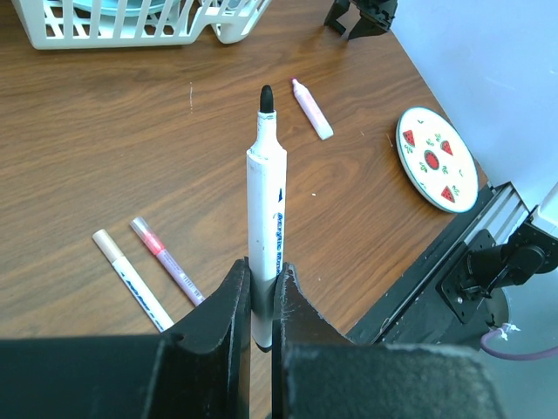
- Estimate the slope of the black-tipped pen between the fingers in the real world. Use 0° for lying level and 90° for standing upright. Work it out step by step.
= Ends: upper 268,85; lower 262,350
Axis, lower to upper (right, down, forward): x=0.04, y=-0.88, z=-0.47
Up: x=0.47, y=-0.35, z=-0.81
Result: 45°
